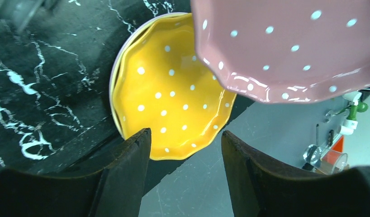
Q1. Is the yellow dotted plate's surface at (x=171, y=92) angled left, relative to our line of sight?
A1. No.

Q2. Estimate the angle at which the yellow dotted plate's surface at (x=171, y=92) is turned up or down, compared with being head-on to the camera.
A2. Down by 13°.

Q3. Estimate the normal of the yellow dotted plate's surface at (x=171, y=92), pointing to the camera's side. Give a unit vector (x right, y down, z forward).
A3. (0.57, 0.26, -0.78)

